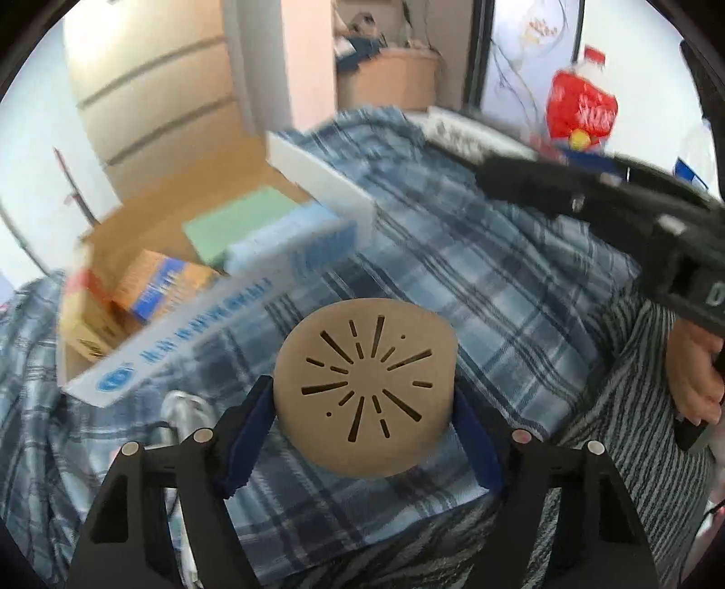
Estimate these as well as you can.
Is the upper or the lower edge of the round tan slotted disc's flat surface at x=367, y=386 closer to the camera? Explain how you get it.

Normal (right, down, forward): x=-0.03, y=-0.58, z=-0.81
Result: The lower edge.

